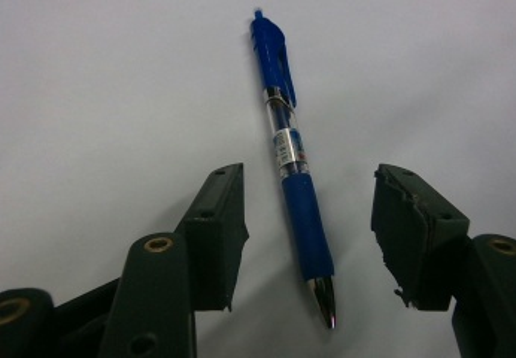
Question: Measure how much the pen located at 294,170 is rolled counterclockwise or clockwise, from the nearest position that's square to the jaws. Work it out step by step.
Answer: Ends: upper 258,10; lower 330,329
Axis, lower to upper (right, down, forward): [-0.15, -0.89, 0.42]
Fingers: [0.06, -0.30, 0.95]
Result: 14° CCW.

